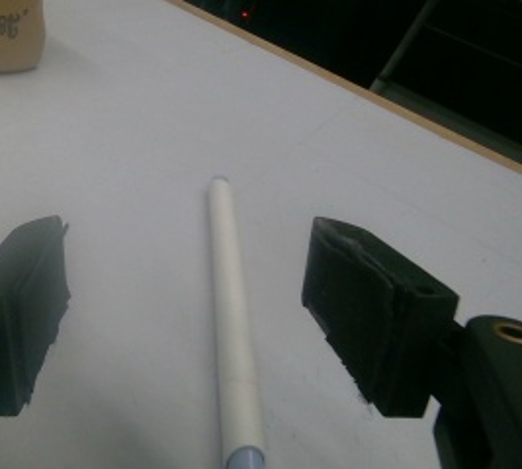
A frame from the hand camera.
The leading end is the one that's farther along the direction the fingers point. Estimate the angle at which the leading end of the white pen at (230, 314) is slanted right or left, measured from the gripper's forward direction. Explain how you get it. Ends: upper (216, 178); lower (245, 468)
Axis, lower to upper (right, down, forward): x=-0.13, y=-0.67, z=0.73
Fingers: x=-0.24, y=-0.31, z=0.92
Result: 4 degrees right
